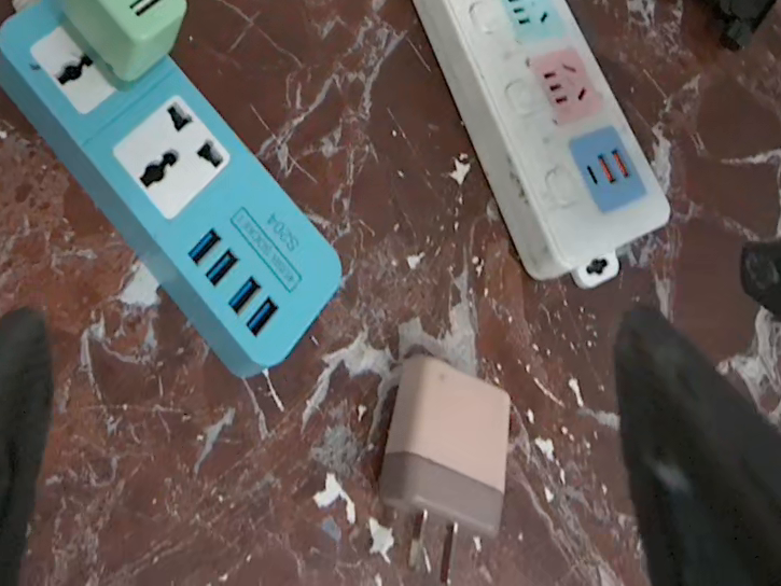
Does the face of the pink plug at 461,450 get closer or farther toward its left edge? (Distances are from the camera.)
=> Closer
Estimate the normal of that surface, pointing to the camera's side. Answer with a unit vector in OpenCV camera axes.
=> (0.42, -0.20, -0.88)
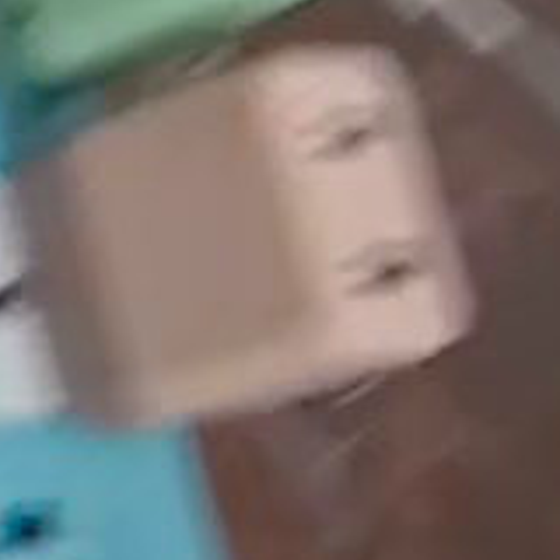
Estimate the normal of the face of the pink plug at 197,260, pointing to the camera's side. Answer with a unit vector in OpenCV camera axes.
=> (-0.57, 0.03, -0.82)
